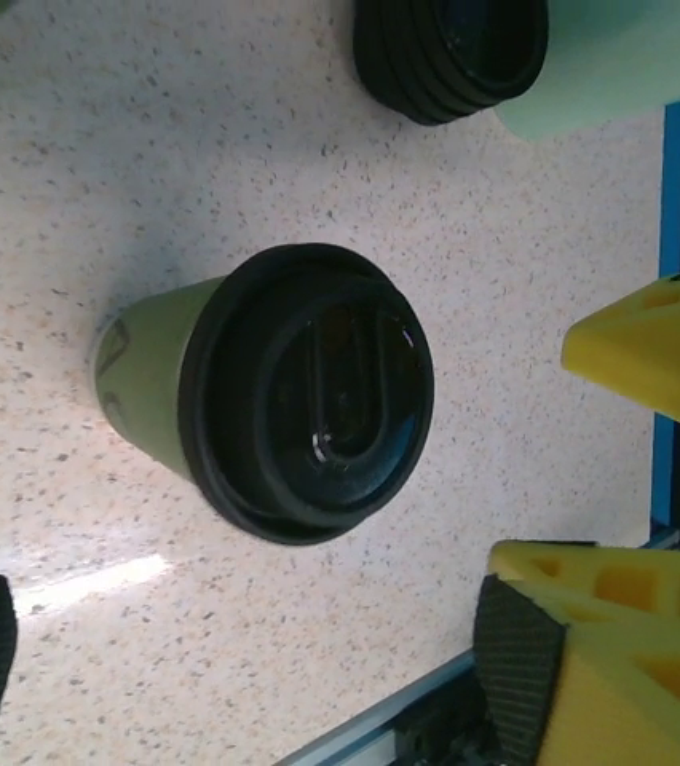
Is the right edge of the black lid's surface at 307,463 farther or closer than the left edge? farther
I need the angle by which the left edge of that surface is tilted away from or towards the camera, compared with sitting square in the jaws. towards by 35 deg
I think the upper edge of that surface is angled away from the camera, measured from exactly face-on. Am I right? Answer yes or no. no
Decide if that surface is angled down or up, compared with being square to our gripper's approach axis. up
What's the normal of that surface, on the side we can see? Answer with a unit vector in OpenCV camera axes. (0.68, 0.08, -0.73)
